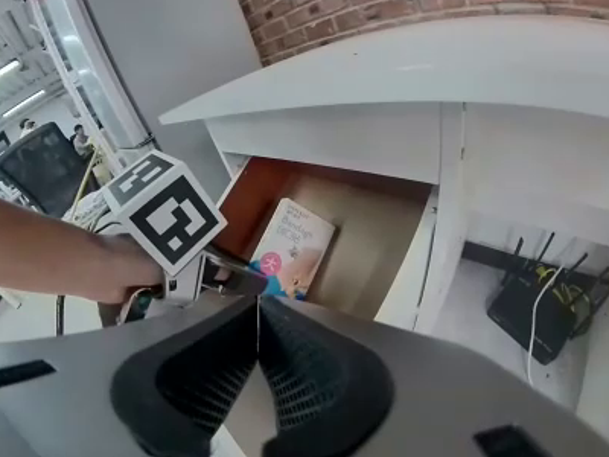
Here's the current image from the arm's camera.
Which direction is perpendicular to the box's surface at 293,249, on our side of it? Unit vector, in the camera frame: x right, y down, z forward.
[0.42, 0.04, -0.90]
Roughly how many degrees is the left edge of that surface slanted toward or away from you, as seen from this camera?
toward by 22°
